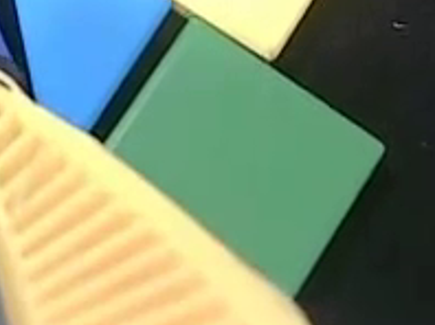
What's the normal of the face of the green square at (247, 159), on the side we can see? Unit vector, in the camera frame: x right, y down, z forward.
(0.20, -0.01, -0.98)
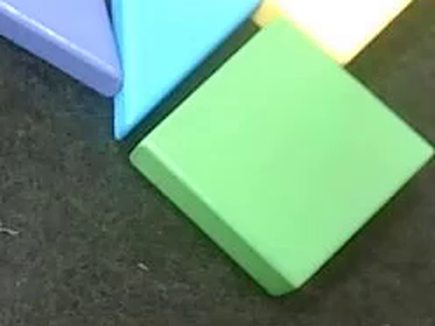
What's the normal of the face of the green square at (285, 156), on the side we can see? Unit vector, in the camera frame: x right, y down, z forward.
(0.38, -0.28, -0.88)
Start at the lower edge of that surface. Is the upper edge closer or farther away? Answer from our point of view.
Farther away
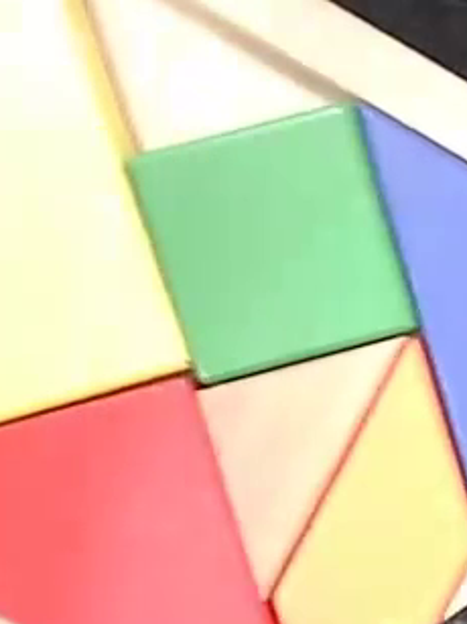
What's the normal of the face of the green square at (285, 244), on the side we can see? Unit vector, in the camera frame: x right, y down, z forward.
(-0.36, -0.06, -0.93)
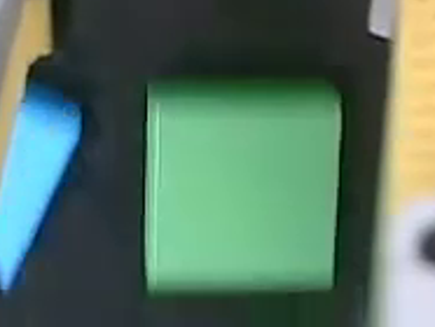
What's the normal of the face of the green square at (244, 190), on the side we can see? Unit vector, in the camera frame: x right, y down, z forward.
(0.14, 0.54, -0.83)
